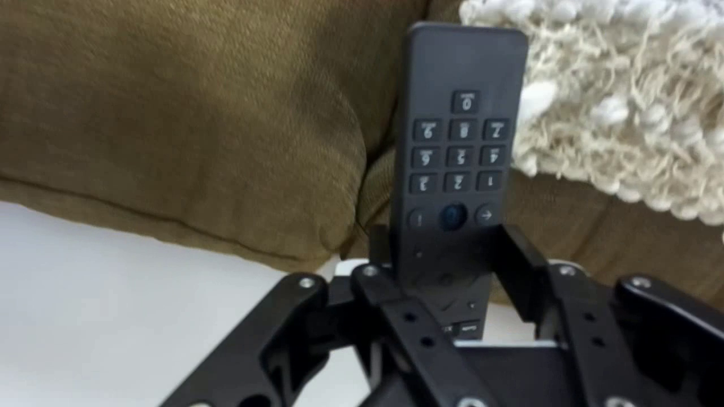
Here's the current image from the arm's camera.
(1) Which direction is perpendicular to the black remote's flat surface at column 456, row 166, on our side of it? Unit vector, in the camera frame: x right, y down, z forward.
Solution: (0.23, 0.28, -0.93)
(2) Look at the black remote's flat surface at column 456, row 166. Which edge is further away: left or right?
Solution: the right edge
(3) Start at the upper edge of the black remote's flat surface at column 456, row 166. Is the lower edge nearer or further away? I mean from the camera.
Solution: further away
